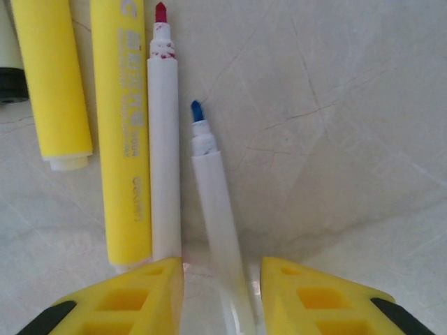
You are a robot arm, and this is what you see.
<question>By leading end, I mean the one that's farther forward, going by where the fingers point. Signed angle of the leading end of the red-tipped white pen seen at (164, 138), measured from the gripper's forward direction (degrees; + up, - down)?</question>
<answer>73</answer>
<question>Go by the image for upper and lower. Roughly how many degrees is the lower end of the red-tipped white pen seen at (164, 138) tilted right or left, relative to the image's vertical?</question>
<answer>1° right</answer>
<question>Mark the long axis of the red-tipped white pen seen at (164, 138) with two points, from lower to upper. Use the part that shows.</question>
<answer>(166, 259) and (161, 5)</answer>
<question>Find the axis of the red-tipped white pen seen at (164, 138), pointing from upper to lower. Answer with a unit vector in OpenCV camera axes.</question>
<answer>(-0.01, 0.99, 0.14)</answer>
